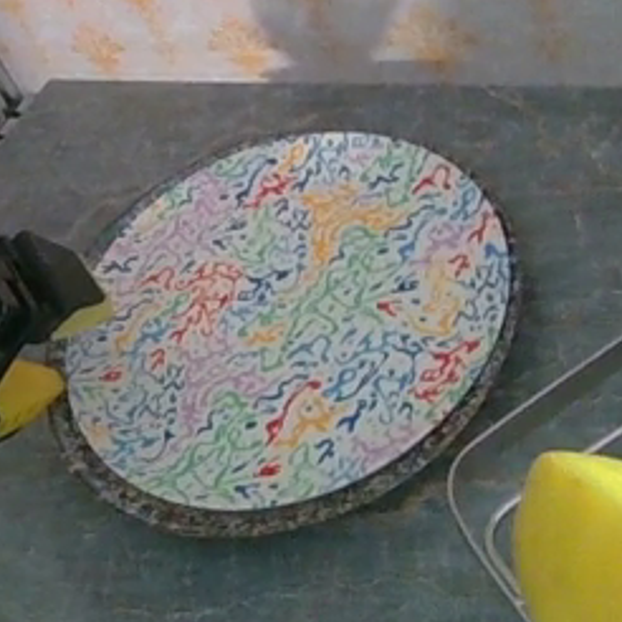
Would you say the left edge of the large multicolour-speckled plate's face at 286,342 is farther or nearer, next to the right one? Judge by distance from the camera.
farther
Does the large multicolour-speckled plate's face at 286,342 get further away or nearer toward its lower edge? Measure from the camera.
nearer
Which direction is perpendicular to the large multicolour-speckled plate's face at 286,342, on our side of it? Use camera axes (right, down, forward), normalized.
(-0.33, -0.60, -0.73)
